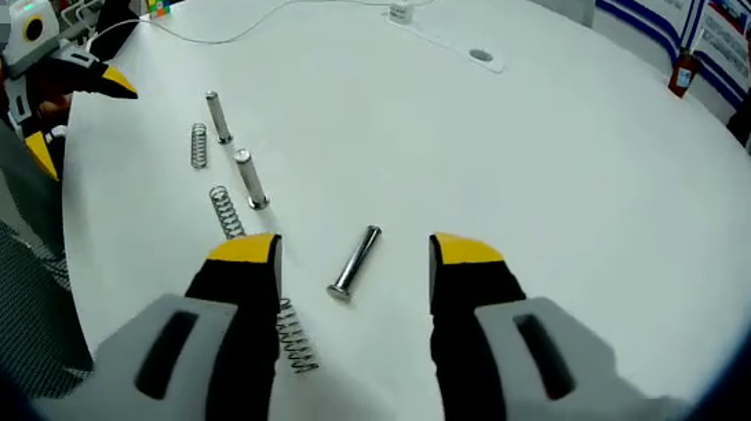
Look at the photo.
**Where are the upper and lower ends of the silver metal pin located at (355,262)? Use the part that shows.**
(375,226) and (335,297)

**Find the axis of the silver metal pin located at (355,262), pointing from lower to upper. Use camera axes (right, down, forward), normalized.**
[0.39, -0.73, 0.57]

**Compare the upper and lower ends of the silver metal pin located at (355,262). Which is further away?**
The upper end.

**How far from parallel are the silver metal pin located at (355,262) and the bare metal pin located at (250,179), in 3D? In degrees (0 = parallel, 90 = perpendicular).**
86°.

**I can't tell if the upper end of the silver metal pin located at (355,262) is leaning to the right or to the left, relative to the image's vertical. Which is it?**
To the right.

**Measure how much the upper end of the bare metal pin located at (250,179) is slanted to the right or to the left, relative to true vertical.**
0°.

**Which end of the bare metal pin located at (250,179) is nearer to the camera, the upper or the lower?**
The upper end.

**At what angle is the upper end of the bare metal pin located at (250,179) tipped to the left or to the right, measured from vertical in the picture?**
To the left by 20°.

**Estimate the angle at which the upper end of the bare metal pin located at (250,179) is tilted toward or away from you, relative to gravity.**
0°.

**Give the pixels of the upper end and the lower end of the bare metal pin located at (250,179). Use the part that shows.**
(240,149) and (262,208)

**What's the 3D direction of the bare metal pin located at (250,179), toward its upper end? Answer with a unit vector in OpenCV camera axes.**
[0.08, -0.52, -0.85]

